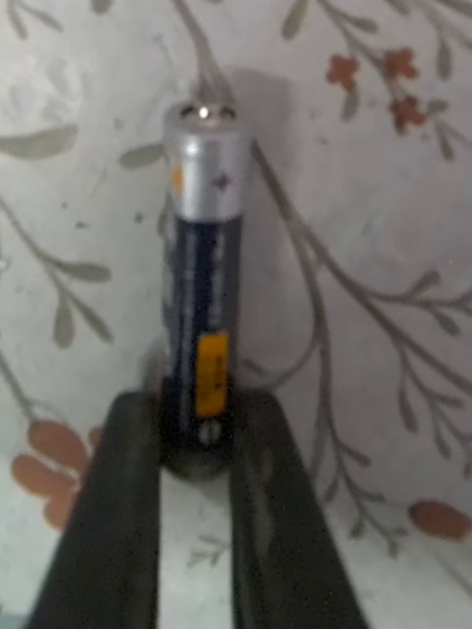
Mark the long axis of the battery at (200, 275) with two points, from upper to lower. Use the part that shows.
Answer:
(210, 101) and (189, 475)
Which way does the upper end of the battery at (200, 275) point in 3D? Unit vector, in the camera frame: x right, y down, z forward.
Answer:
x=0.07, y=-0.83, z=-0.55
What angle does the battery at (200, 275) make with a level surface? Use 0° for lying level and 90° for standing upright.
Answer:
2 deg
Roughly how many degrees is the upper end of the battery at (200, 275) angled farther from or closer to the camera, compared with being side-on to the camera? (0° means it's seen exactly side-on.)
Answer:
32 deg closer to the camera
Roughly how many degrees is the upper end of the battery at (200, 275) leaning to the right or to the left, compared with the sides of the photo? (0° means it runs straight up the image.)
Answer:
3 deg to the right
